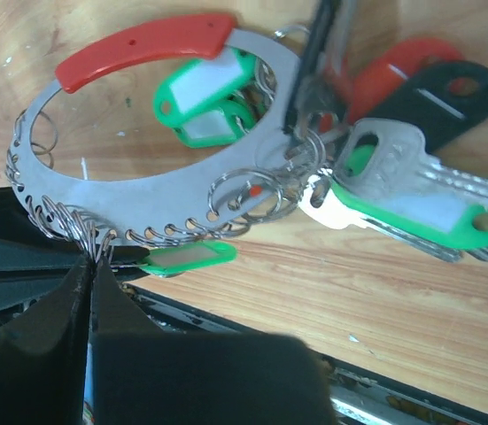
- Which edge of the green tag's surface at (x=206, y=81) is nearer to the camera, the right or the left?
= Right
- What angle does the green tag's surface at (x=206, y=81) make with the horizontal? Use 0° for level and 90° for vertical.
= 25 degrees
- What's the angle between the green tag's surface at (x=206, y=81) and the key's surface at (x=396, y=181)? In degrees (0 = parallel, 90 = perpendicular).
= 13 degrees
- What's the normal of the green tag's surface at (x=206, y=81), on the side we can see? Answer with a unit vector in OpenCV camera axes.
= (-0.37, 0.19, -0.91)
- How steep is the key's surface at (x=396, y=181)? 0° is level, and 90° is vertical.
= 31 degrees
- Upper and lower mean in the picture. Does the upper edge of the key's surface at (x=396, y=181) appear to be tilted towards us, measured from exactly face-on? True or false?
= True
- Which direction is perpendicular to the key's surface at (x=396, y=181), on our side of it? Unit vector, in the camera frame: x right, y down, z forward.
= (-0.16, 0.24, -0.96)
